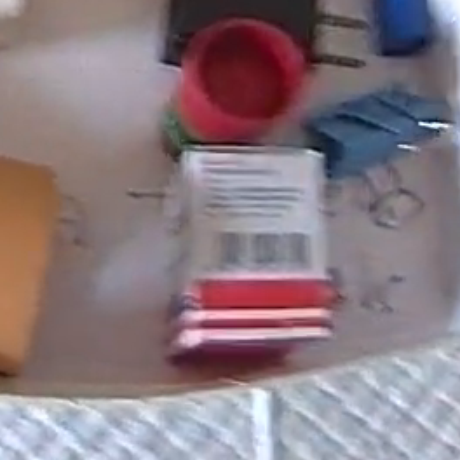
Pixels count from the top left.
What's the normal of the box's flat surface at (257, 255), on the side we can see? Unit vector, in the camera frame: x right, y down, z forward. (0.24, -0.24, -0.94)
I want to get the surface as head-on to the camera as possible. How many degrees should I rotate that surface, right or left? turn it 16° left
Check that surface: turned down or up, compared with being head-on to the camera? up
